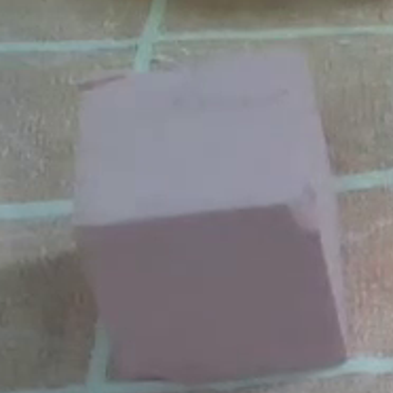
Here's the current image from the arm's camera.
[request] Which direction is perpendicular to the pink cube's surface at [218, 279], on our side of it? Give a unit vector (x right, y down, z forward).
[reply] x=-0.05, y=0.67, z=-0.74
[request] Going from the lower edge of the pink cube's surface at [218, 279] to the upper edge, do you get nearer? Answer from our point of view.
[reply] Yes.
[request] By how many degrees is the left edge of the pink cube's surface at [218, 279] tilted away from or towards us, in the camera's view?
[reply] Away by 3°.
